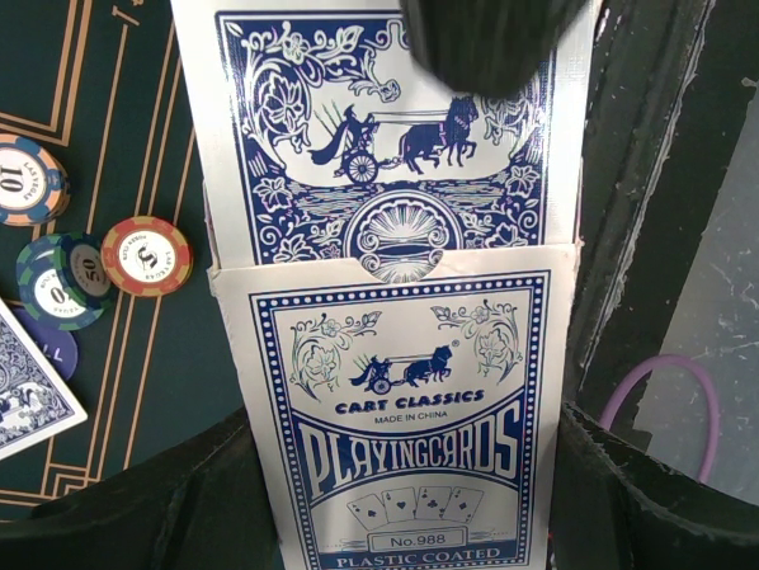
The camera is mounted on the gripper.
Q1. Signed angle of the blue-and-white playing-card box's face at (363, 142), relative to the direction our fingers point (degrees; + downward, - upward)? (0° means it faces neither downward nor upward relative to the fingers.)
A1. -26

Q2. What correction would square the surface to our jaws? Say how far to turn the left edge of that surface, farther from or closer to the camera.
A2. Turn it farther from the camera by 6°

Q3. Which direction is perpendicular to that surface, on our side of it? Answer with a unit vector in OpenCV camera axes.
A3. [0.01, 0.33, -0.94]

